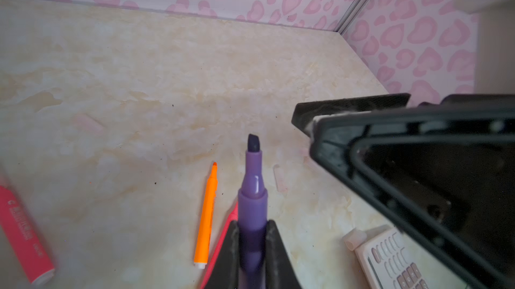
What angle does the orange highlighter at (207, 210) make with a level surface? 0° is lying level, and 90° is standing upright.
1 deg
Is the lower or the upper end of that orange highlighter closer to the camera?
Lower
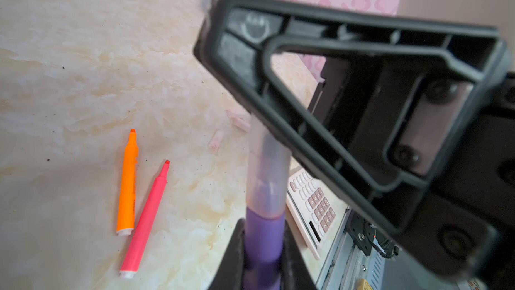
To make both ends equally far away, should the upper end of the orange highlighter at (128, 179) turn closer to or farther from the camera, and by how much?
Turn it closer to the camera by 20 deg
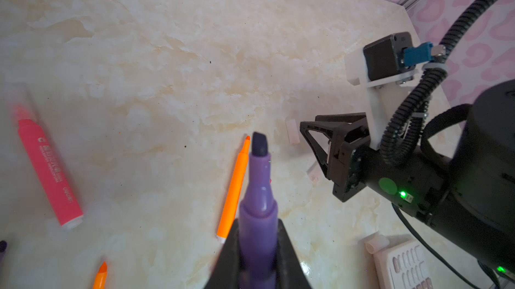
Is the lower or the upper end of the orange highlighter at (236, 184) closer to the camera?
Lower
